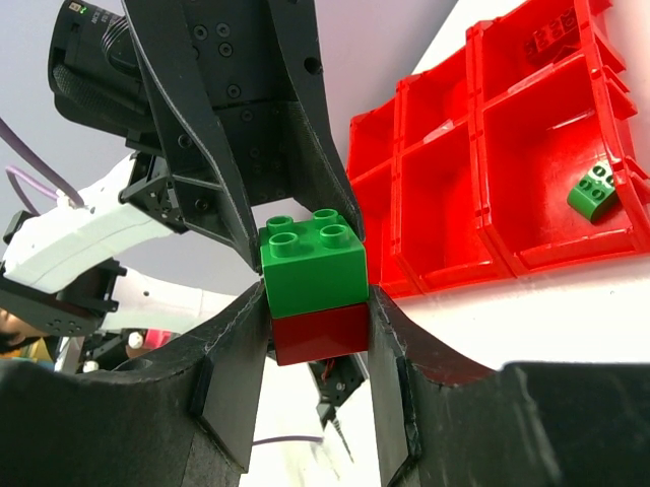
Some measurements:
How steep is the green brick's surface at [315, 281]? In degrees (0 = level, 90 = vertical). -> 74 deg
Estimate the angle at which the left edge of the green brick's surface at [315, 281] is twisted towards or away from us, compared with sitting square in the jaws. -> 9 deg towards
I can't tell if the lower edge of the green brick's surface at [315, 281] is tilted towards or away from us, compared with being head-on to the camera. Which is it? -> Away
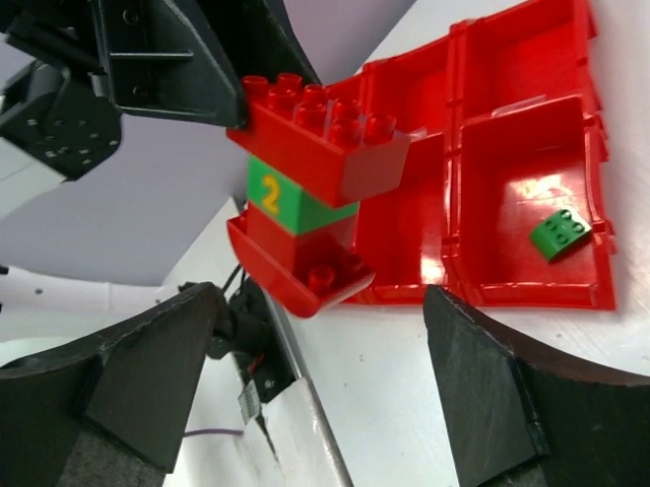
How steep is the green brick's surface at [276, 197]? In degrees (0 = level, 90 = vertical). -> 33 deg
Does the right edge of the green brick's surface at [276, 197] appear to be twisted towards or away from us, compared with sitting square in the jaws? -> Towards
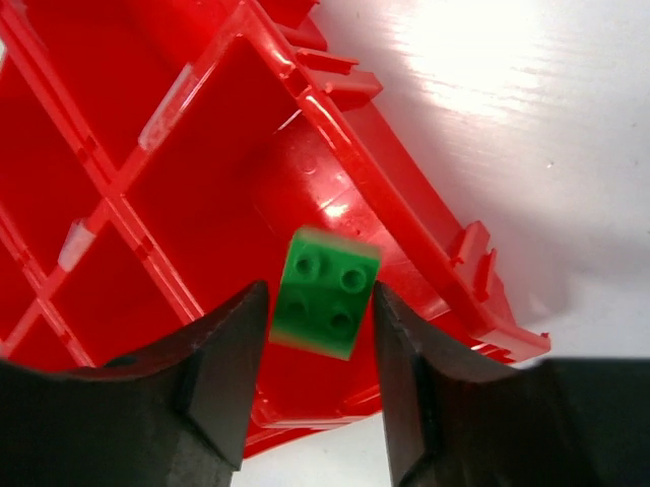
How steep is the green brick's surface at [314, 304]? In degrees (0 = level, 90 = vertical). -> 24 deg
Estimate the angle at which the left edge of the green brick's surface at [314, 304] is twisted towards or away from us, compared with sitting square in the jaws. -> 4 deg away
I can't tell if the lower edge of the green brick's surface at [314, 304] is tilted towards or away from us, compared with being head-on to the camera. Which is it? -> Away
